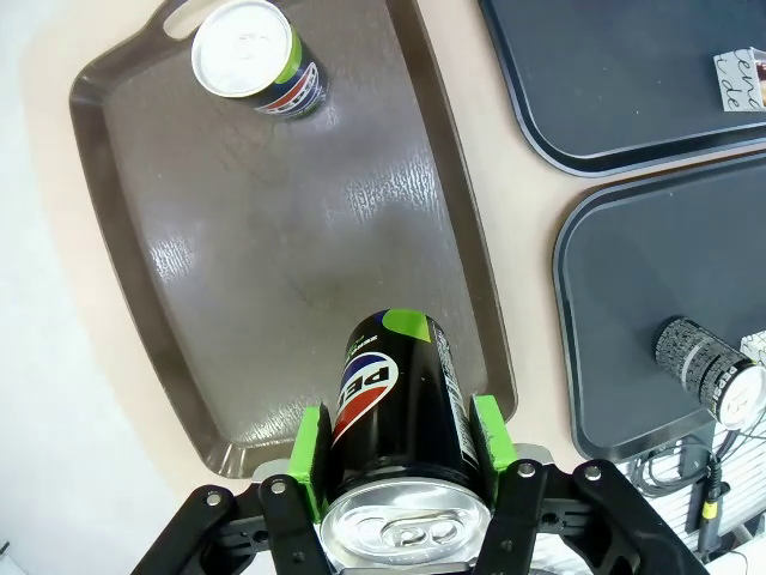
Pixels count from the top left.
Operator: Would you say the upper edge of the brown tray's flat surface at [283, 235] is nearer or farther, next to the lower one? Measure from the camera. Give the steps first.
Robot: Normal (right, down, forward): x=-0.04, y=0.28, z=-0.96
Result: Nearer
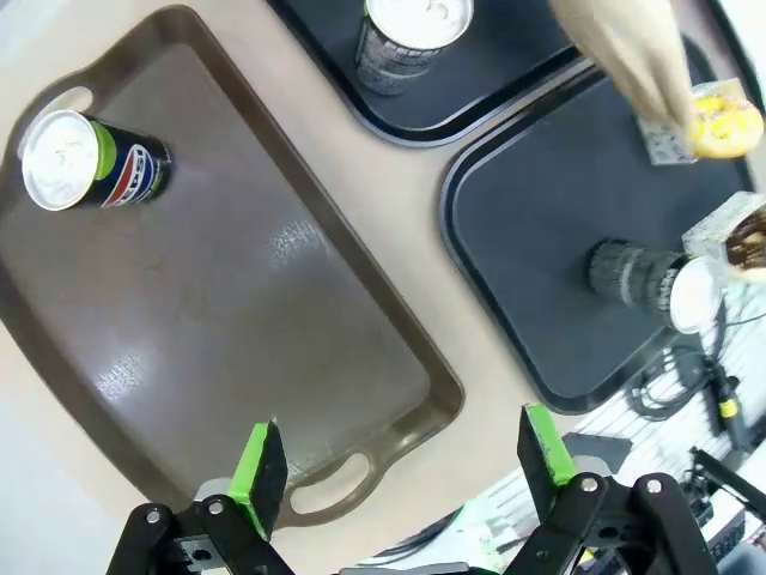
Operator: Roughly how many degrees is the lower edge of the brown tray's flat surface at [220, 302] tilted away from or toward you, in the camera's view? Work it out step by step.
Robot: Normal (right, down, forward): x=0.12, y=0.22, z=-0.97
Result: 15° away from me
